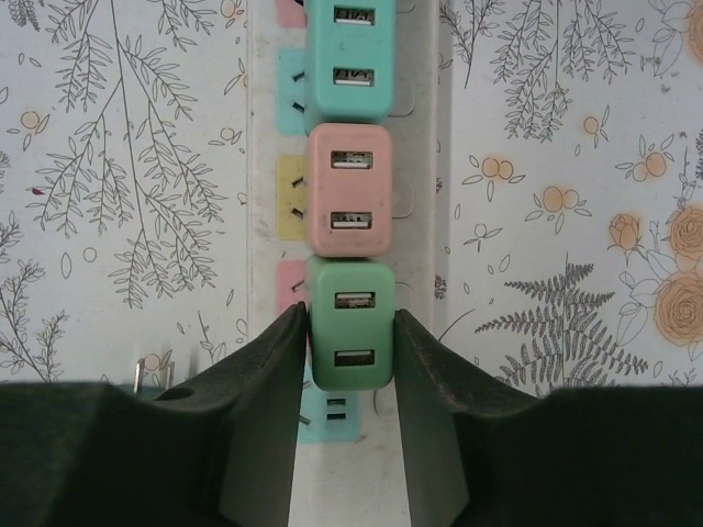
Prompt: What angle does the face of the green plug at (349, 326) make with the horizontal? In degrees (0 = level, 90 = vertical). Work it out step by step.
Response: Normal (right, down, forward): [0.10, 0.07, -0.99]
Up: [0.12, 0.06, -0.99]
Result: 2 degrees

